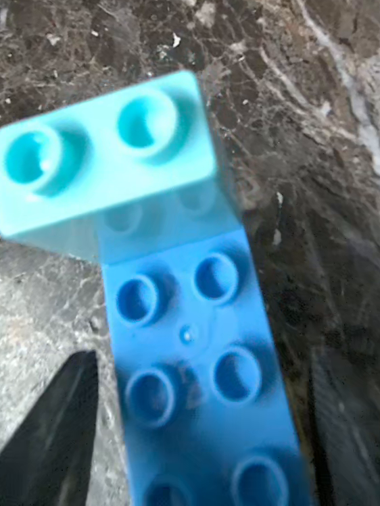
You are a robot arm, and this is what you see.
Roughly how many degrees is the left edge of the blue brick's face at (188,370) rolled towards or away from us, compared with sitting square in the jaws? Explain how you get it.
Normal (right, down, forward): (-0.14, -0.13, -0.98)
Line between the fingertips: (1.00, 0.01, -0.01)
Result: 8 degrees away

